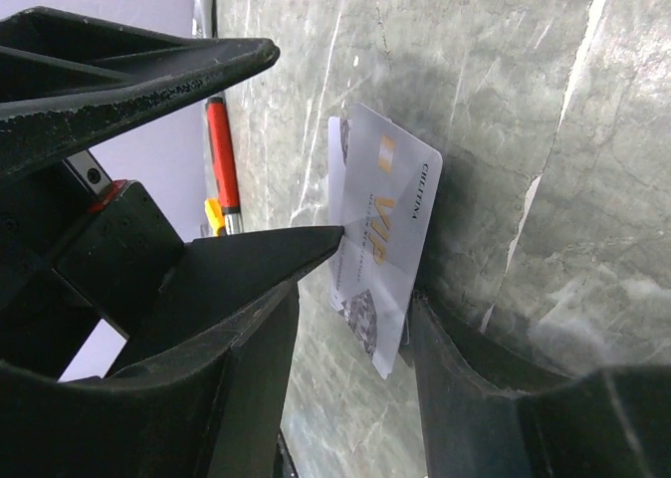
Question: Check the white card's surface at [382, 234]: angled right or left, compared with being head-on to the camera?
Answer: Left

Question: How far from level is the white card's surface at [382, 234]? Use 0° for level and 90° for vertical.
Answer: 1 degree

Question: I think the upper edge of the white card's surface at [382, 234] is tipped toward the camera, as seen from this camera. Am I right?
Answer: Yes

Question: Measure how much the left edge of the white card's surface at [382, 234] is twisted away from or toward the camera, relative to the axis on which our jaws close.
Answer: Away by 60 degrees

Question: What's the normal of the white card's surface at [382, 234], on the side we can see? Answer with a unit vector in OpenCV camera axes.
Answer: x=-0.90, y=0.15, z=-0.40

